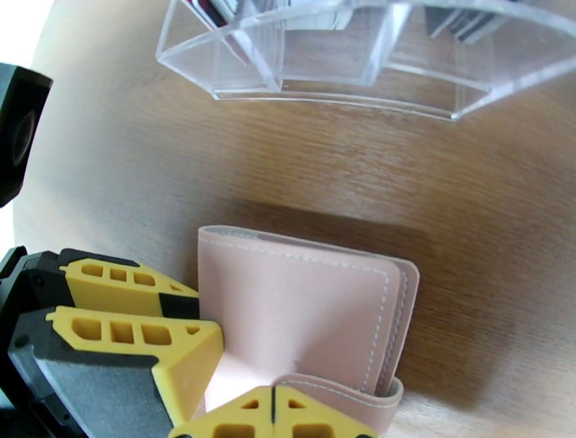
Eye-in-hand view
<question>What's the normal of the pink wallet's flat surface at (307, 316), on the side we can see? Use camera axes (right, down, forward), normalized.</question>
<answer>(-0.45, 0.07, -0.89)</answer>
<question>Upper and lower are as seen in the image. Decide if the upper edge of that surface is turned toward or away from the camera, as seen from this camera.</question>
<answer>Toward.</answer>
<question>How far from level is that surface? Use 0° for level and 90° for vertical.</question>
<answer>2°.</answer>
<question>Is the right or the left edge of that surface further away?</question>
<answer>Left.</answer>
